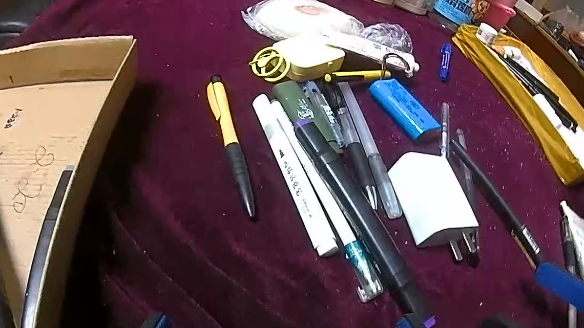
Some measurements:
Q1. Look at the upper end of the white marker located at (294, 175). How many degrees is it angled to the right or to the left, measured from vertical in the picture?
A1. Left by 25 deg.

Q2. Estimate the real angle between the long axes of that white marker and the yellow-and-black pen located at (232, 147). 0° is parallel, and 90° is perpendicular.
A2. 2 deg.

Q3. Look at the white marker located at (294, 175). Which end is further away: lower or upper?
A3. Upper.

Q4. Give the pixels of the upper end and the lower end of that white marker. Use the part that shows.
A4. (256, 96) and (330, 255)

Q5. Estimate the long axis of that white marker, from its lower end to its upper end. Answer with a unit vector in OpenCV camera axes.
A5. (-0.35, -0.75, 0.56)

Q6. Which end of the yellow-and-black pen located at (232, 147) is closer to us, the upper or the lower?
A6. Lower.

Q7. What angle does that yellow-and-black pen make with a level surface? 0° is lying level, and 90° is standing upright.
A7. 0 deg.

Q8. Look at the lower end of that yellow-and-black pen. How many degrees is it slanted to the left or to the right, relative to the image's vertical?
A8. Right by 17 deg.

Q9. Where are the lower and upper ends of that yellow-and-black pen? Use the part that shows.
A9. (254, 219) and (211, 75)

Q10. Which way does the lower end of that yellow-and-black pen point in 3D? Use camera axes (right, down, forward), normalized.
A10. (0.32, 0.76, -0.56)

